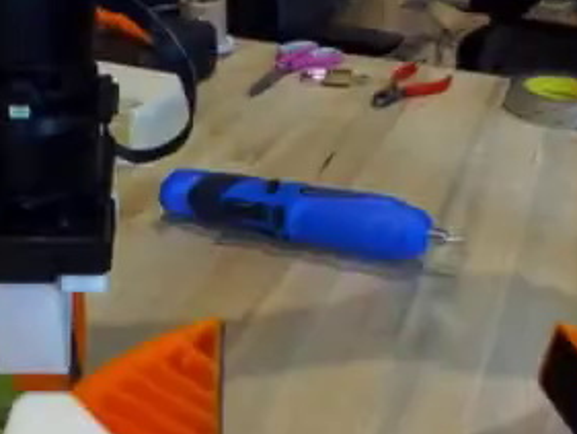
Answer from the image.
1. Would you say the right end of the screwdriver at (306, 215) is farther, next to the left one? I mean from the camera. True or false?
false
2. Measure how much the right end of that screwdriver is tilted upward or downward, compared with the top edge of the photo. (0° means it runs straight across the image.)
down by 10 deg
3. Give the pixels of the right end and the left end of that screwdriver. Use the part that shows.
(460, 242) and (160, 189)
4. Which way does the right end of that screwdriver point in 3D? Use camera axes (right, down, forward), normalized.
(0.95, 0.18, -0.27)
